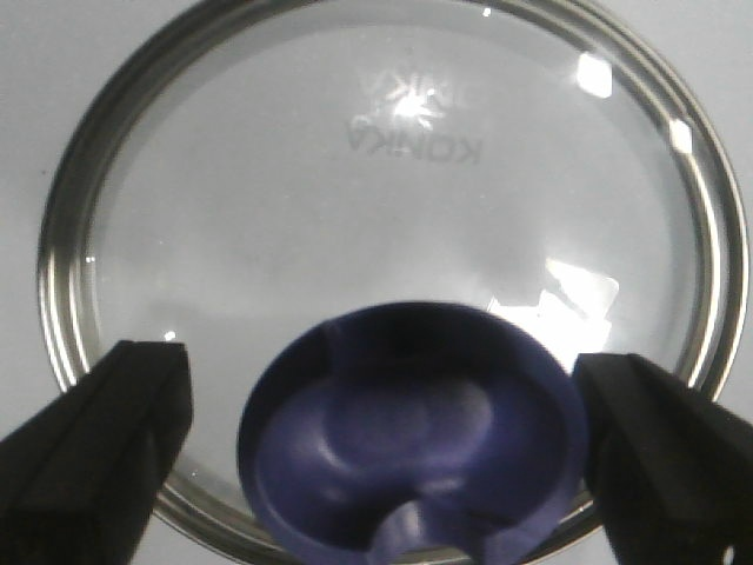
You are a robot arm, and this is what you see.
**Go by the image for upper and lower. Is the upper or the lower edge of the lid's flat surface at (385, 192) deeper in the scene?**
Lower

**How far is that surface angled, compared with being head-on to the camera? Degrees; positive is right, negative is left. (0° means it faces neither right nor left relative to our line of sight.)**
2

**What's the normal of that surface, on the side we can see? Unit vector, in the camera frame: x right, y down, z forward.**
[0.02, 0.37, -0.93]

